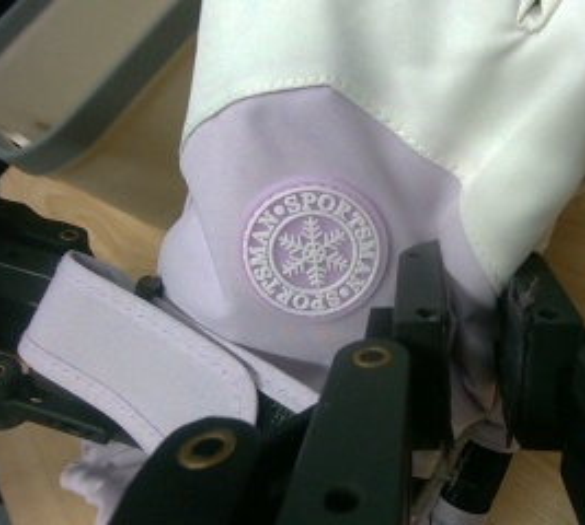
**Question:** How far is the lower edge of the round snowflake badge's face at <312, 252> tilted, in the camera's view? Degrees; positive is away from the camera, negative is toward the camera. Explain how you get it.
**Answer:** Normal (right, down, forward): (-0.24, 0.29, -0.93)
Result: 16

